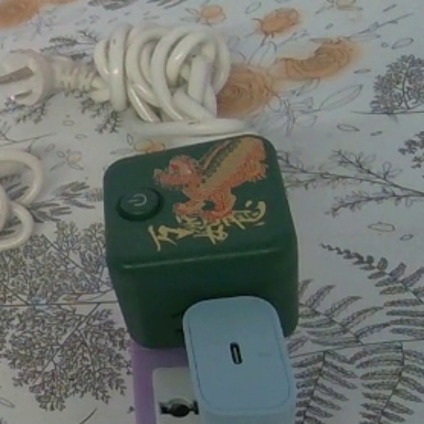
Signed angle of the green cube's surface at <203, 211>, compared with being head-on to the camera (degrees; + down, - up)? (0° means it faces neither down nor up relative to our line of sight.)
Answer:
-39
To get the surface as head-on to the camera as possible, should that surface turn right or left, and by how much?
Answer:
Turn it 6° right
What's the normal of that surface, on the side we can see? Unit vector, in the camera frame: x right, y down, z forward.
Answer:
(-0.08, -0.62, -0.78)
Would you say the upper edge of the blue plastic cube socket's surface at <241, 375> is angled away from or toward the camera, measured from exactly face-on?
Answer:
Away from the camera
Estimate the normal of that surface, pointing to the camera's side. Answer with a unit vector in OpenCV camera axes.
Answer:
(-0.08, -0.58, -0.81)
